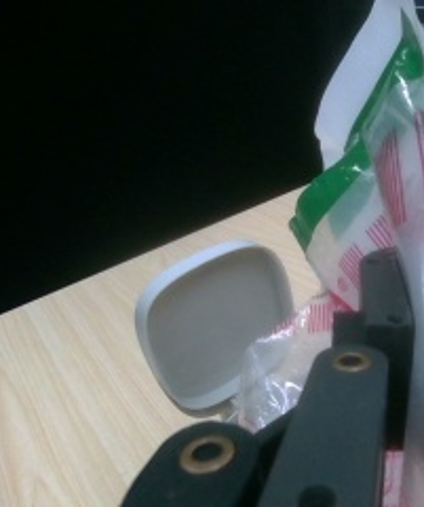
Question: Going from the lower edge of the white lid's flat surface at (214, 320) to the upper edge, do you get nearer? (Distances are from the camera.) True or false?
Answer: true

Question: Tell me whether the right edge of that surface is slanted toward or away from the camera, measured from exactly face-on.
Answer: away

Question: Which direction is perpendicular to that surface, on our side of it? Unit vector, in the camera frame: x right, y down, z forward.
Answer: x=0.52, y=0.35, z=-0.78

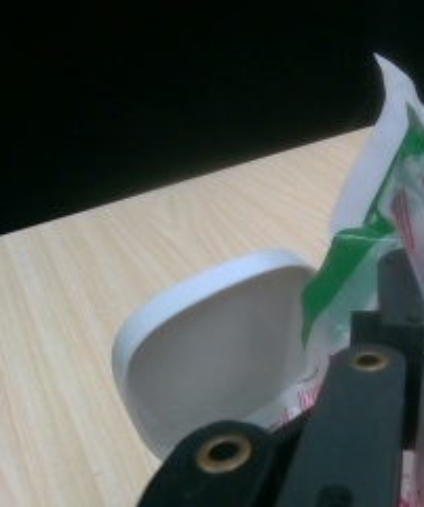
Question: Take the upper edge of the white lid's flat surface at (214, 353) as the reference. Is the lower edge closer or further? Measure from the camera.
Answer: further

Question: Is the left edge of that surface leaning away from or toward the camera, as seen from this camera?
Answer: toward

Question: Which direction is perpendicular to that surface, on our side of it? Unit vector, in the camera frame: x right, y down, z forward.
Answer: x=0.47, y=0.51, z=-0.72

